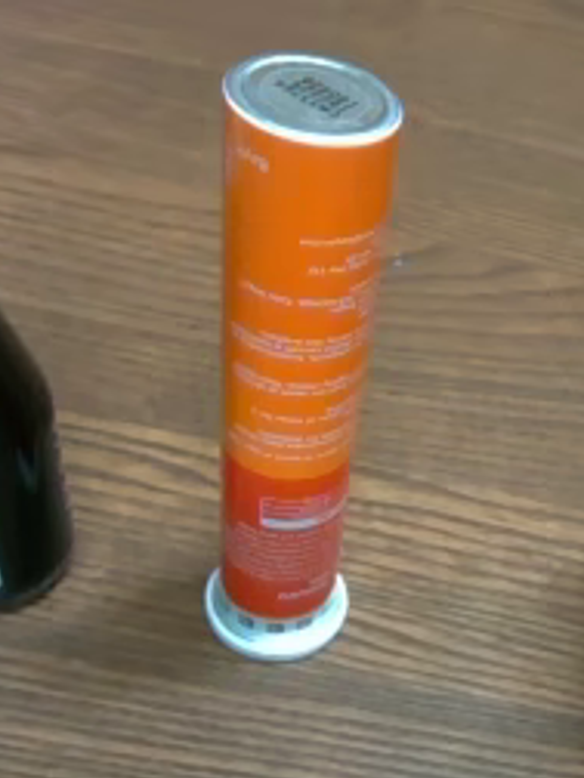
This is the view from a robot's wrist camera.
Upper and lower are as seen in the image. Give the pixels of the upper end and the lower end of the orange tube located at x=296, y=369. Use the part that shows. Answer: x=315, y=56 and x=279, y=657
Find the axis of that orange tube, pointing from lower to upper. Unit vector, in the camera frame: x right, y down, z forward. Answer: x=0.05, y=-0.75, z=-0.66
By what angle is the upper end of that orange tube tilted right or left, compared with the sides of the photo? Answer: 3° right.
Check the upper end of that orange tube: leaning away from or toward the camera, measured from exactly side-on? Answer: Toward.
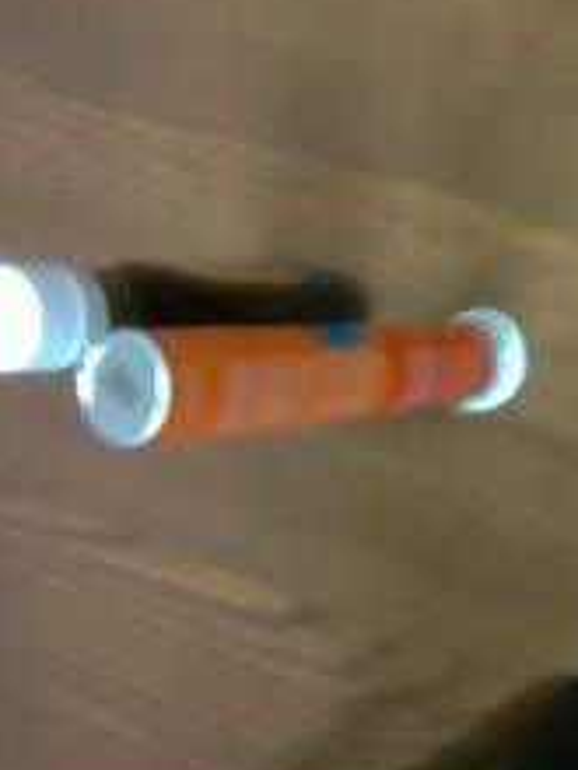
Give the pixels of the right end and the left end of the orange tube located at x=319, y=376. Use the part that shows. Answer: x=524, y=360 and x=78, y=394
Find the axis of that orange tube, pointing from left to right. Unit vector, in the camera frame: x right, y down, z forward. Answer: x=0.71, y=-0.06, z=0.70
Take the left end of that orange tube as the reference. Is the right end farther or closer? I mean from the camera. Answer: Farther.
